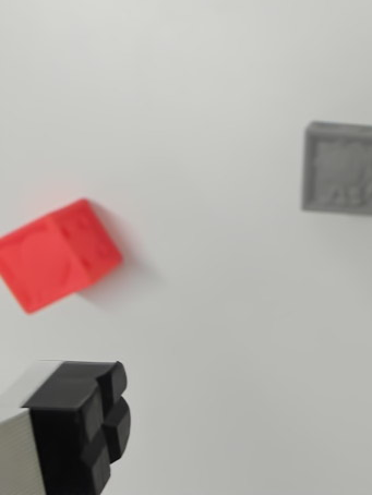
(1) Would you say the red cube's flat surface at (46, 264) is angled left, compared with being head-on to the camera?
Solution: Yes
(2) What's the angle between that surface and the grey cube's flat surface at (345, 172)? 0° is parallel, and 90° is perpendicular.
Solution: 1°
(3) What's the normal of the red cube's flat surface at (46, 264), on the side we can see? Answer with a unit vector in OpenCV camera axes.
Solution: [-0.27, 0.26, -0.93]
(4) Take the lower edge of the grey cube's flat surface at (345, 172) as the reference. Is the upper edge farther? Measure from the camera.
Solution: No
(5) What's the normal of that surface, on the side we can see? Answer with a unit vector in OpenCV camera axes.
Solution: [-0.26, 0.27, -0.93]
